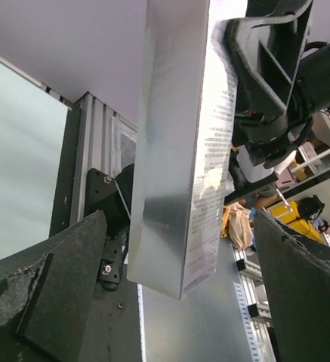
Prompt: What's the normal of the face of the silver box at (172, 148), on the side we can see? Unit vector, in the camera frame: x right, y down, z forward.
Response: [-0.55, 0.07, -0.83]

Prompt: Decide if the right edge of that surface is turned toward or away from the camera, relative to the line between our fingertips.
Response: Toward the camera.

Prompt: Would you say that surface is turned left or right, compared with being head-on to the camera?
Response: Left.

